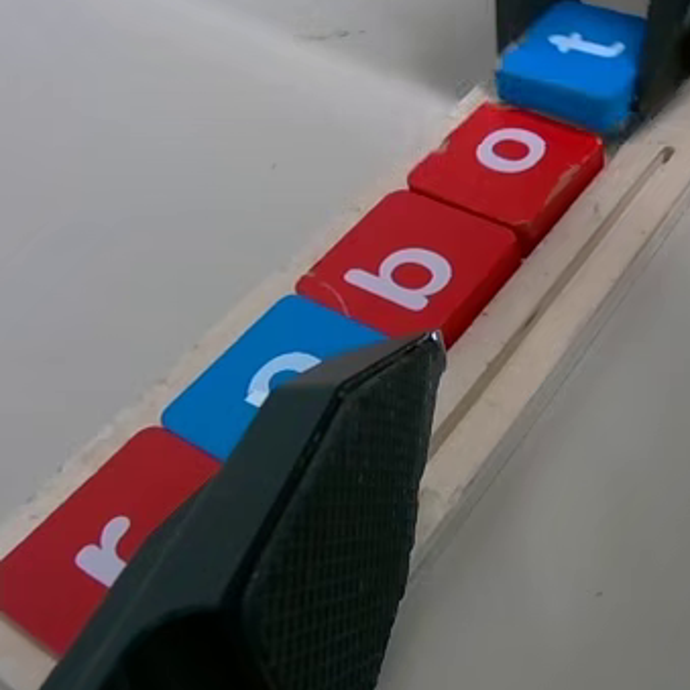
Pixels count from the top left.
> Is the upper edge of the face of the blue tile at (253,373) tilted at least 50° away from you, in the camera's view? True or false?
false
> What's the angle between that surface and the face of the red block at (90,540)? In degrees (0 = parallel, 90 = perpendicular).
5°
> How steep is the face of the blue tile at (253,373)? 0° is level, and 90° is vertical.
1°
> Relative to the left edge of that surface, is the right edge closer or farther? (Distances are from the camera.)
closer
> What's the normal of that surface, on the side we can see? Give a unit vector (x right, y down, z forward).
[-0.26, -0.61, -0.75]
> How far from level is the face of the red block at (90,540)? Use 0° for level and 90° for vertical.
4°
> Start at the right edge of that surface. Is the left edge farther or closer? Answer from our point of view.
farther
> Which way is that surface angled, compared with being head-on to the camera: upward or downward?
up
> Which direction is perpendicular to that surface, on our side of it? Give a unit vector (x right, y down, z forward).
[-0.33, -0.57, -0.75]
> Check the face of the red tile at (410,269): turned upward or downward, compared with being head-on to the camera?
up
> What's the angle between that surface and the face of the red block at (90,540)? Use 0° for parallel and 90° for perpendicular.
6°
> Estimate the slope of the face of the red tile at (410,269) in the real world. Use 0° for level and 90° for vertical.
3°
